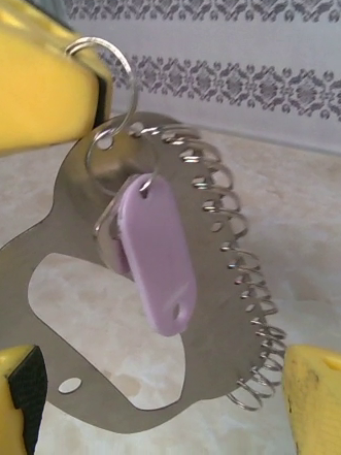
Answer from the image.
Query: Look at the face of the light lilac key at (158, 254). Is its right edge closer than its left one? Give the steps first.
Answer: Normal (right, down, forward): (0.73, 0.16, -0.67)
Result: No
